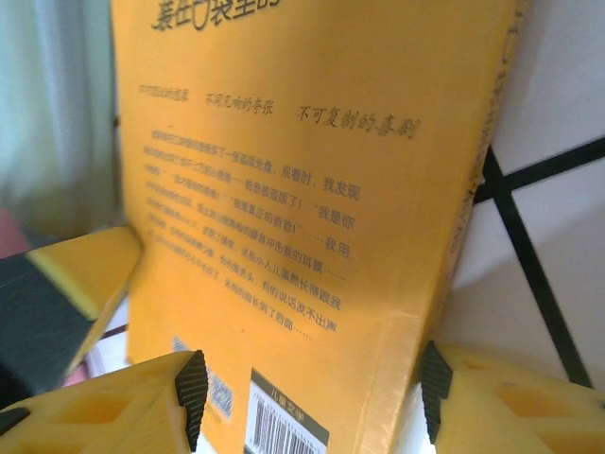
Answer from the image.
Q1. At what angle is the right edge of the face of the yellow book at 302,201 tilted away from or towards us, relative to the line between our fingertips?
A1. 40 deg towards us.

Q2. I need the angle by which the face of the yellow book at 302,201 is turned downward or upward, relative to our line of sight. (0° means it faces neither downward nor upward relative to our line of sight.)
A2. 7 deg downward.

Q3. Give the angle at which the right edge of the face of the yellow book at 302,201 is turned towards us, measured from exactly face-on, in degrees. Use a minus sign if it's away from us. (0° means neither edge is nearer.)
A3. 41

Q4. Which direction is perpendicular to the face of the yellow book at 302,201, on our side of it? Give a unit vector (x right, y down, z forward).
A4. x=-0.65, y=0.15, z=-0.74

